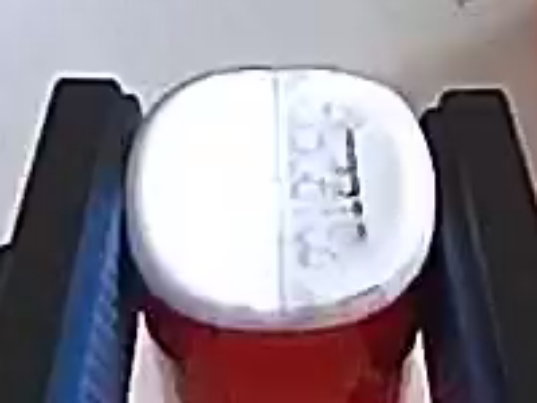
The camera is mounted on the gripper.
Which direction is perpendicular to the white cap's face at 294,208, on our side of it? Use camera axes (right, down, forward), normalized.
x=-0.04, y=-0.60, z=-0.80
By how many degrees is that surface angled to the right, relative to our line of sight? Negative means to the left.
-2
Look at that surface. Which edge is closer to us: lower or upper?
Lower
